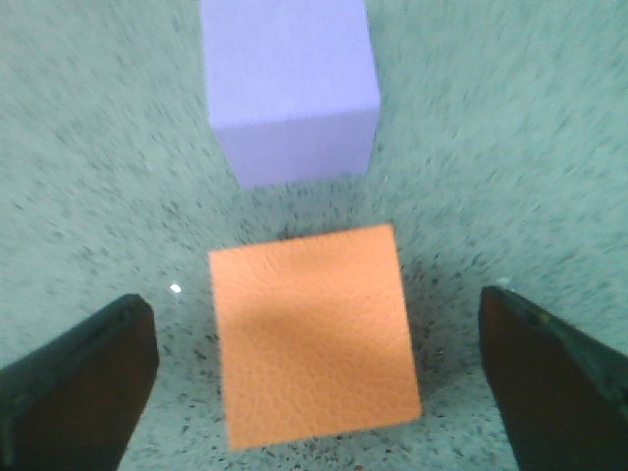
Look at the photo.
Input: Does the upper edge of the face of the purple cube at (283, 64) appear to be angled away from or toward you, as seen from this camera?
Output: Away.
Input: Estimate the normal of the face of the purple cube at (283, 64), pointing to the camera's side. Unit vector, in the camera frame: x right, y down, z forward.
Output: [-0.05, -0.19, -0.98]
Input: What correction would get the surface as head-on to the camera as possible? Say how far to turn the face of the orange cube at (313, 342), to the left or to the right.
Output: Turn it 3 degrees right.
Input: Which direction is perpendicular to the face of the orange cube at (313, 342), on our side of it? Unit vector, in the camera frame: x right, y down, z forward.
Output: [-0.05, -0.24, -0.97]
